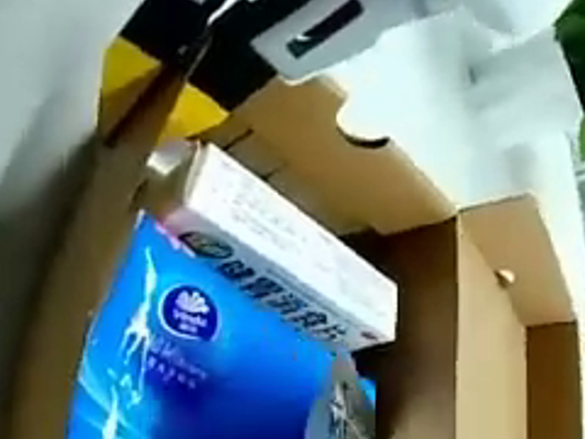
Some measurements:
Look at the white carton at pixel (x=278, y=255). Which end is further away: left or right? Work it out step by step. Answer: Ends: left (x=164, y=171); right (x=392, y=338)
Axis, right to left (right, down, forward): [-0.66, -0.54, -0.52]
Result: the right end
